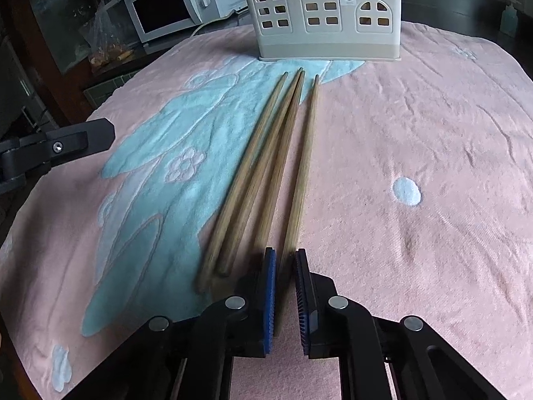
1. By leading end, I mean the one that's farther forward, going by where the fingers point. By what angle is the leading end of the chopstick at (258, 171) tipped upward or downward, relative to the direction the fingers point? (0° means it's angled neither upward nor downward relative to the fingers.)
40° up
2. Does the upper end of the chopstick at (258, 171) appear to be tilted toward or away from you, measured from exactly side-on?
away
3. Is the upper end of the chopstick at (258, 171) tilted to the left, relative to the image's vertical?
no
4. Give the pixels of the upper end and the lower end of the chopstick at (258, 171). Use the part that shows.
(300, 68) and (220, 275)
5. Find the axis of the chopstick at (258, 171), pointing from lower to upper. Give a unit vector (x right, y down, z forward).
x=0.27, y=-0.81, z=0.52
